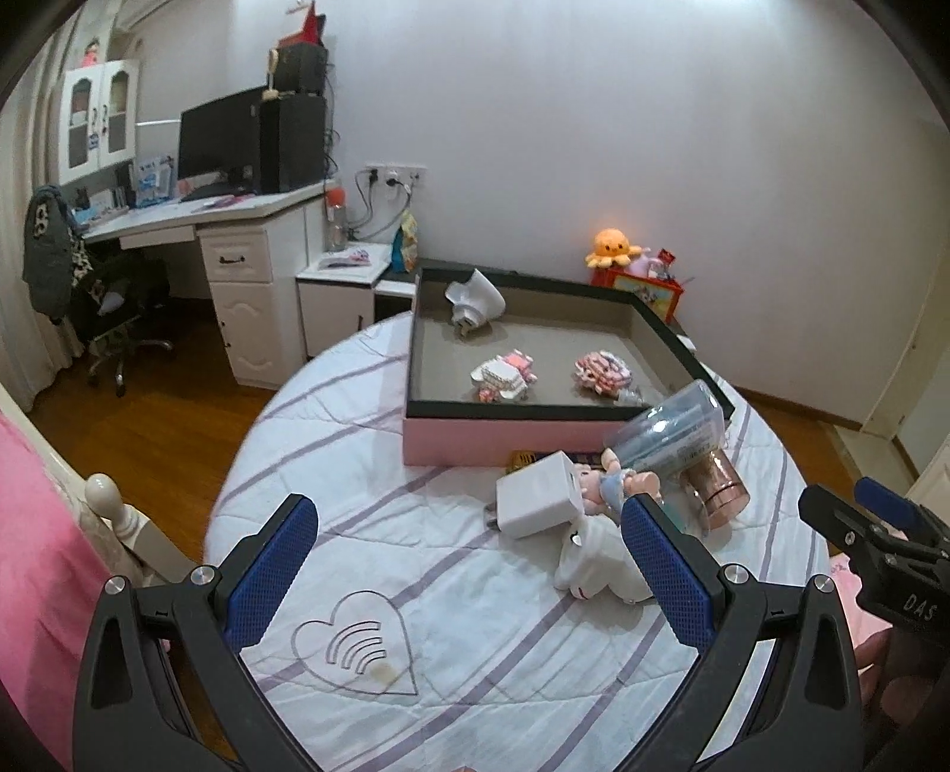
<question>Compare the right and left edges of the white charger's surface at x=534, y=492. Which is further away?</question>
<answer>left</answer>
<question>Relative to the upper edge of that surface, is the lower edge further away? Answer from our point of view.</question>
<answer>no</answer>
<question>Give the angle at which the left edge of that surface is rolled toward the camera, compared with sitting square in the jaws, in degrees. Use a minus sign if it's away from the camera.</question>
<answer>-38</answer>
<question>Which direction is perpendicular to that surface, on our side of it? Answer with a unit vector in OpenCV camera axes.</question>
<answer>[-0.59, -0.63, -0.51]</answer>
